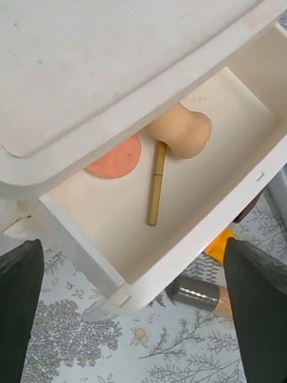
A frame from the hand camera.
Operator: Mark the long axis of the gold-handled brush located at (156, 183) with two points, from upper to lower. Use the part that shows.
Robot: (162, 141) and (150, 226)
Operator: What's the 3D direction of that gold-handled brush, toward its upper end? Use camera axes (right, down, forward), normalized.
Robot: x=0.13, y=-0.92, z=0.37
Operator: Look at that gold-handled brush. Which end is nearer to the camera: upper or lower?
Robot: the lower end
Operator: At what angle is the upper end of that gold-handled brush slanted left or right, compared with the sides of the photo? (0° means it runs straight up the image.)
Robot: 7° right
